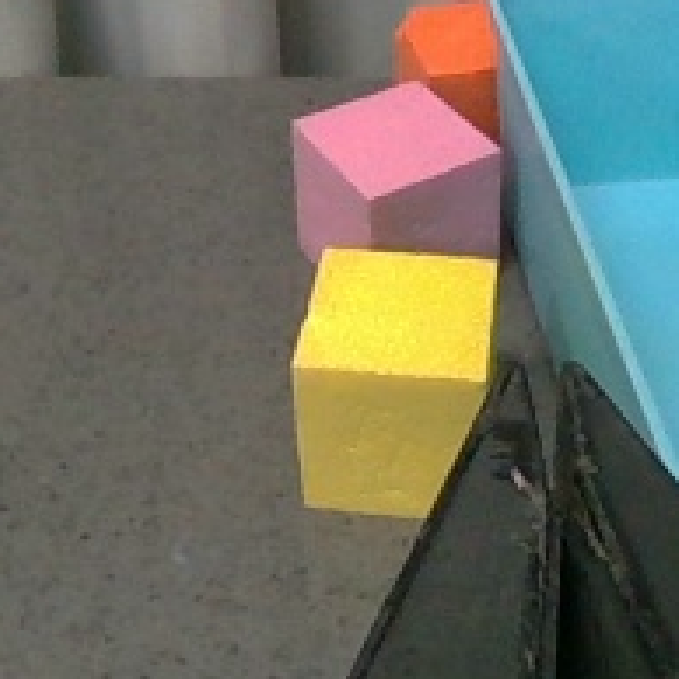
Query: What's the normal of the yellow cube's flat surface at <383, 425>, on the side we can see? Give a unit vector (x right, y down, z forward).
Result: x=-0.17, y=0.67, z=-0.72
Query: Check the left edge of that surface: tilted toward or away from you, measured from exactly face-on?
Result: Away
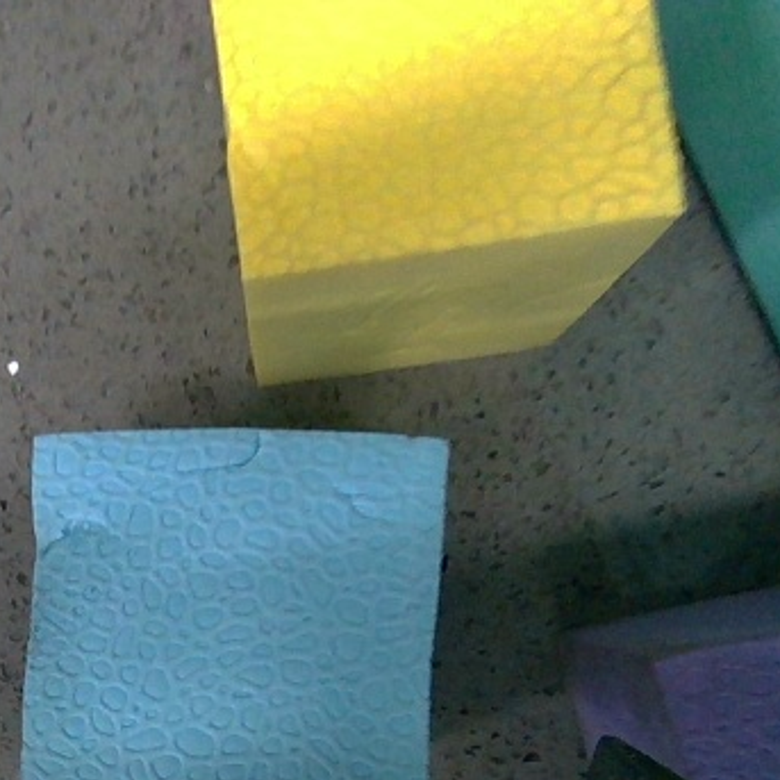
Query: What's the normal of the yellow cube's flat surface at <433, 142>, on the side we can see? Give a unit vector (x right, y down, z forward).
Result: x=0.12, y=-0.19, z=-0.97
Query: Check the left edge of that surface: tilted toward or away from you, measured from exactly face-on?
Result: Toward
